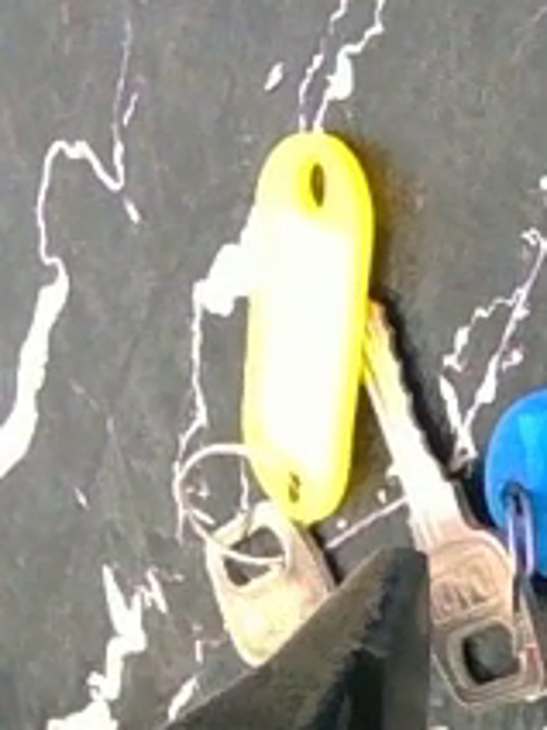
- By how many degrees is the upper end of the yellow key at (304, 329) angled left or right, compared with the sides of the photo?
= 3° right
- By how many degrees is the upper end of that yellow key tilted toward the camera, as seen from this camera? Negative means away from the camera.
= 15
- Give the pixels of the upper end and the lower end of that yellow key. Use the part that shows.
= (315, 134) and (293, 521)
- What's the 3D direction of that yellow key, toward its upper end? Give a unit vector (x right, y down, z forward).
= [0.05, -0.96, -0.27]
